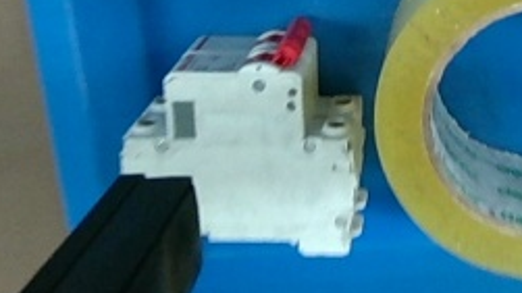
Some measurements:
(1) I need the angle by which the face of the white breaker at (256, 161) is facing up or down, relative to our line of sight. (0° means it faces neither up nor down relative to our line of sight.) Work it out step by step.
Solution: Normal (right, down, forward): [-0.13, 0.41, -0.90]
Result: 26 degrees down
